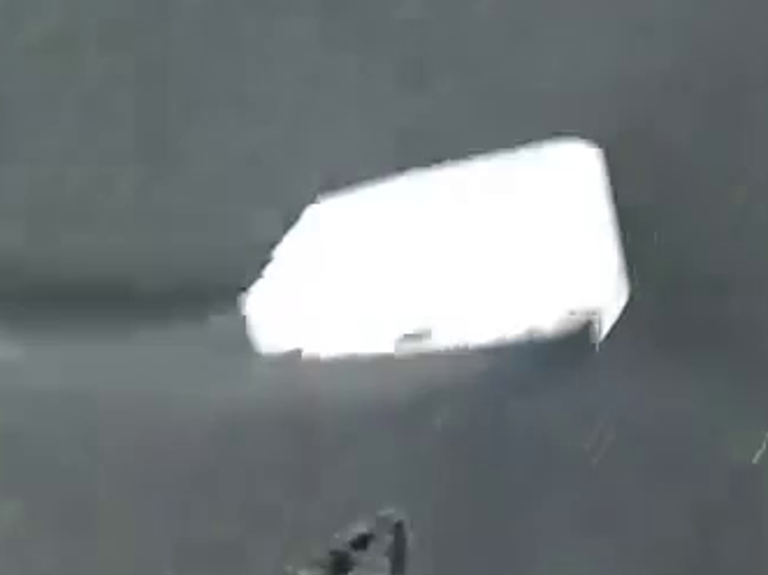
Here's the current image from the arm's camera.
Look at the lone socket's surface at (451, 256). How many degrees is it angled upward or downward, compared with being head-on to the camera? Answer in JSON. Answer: {"direction": "down", "degrees": 5}
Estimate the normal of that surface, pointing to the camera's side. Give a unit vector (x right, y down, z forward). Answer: (-0.02, 0.11, -0.99)
